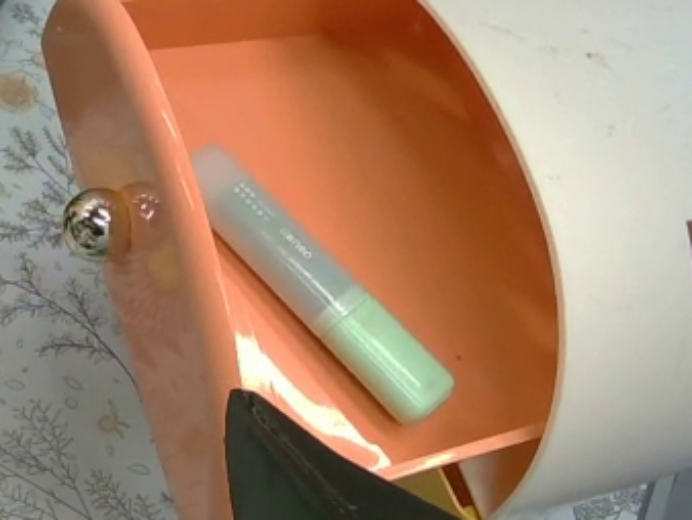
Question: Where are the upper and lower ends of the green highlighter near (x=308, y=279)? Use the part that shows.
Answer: (x=190, y=157) and (x=433, y=410)

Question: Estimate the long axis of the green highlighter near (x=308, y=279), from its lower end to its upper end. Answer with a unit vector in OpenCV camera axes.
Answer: x=-0.68, y=-0.72, z=0.12

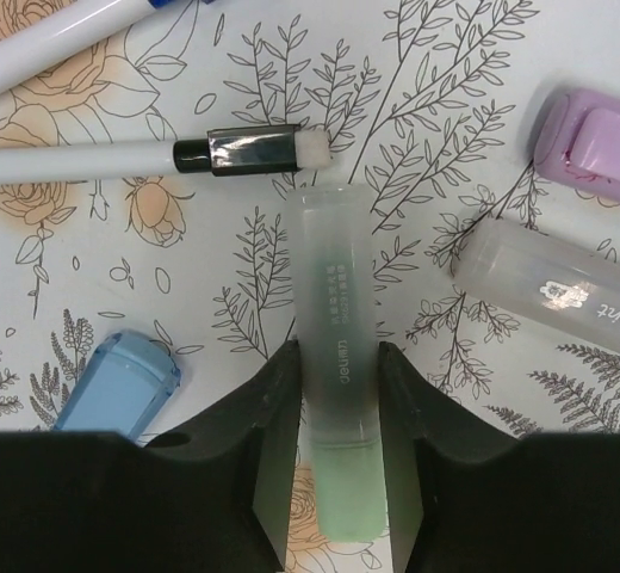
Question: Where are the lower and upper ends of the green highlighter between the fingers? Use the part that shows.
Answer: (x=353, y=542) and (x=326, y=185)

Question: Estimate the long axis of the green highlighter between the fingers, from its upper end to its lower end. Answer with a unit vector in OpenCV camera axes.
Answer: x=0.08, y=0.97, z=0.21

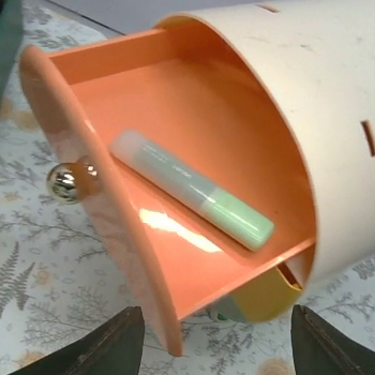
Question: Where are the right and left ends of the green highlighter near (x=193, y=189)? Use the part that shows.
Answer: (x=268, y=239) and (x=114, y=137)

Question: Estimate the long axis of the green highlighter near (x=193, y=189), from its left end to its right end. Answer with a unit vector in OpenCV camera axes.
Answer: x=0.82, y=0.53, z=-0.22

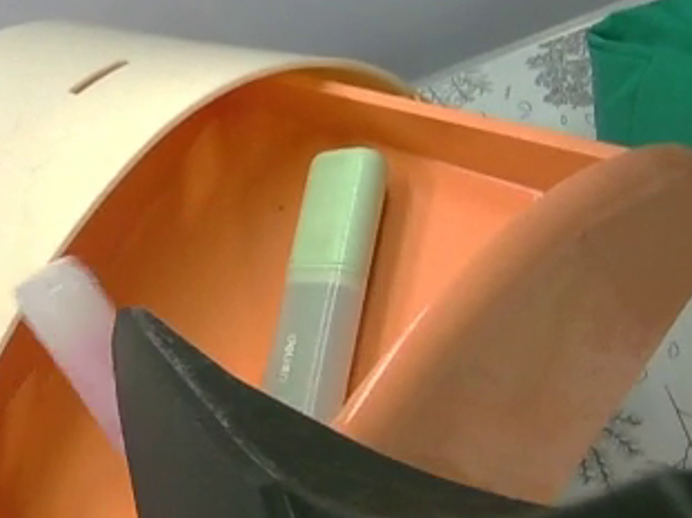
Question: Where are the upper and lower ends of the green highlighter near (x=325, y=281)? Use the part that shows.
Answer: (x=350, y=146) and (x=300, y=415)

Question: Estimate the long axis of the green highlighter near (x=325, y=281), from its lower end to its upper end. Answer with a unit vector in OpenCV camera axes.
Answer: x=0.16, y=-0.90, z=0.41

